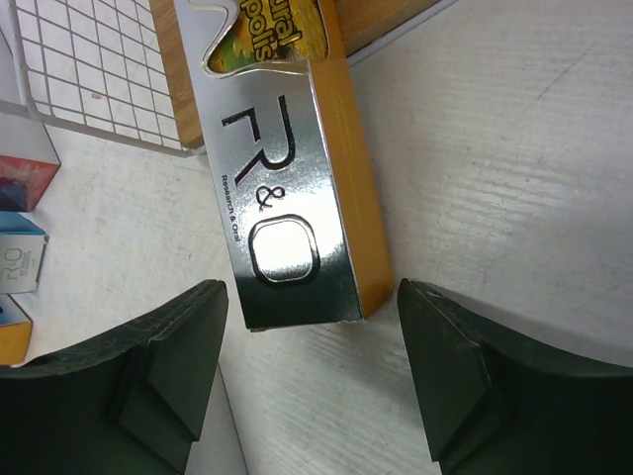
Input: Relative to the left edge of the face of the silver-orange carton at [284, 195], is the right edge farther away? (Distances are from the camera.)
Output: no
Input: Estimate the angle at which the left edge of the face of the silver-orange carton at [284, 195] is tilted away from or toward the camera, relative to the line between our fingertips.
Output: away by 22°
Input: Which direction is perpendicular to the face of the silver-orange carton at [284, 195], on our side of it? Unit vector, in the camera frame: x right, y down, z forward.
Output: (-0.37, 0.15, -0.92)
